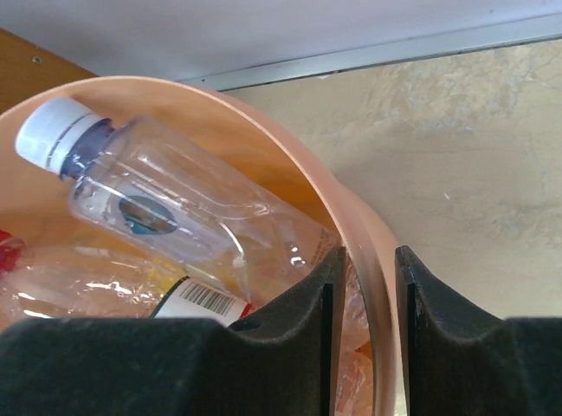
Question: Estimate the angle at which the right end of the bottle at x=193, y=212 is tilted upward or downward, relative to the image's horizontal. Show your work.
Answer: Ends: right x=315, y=286; left x=31, y=114
Result: 31° down

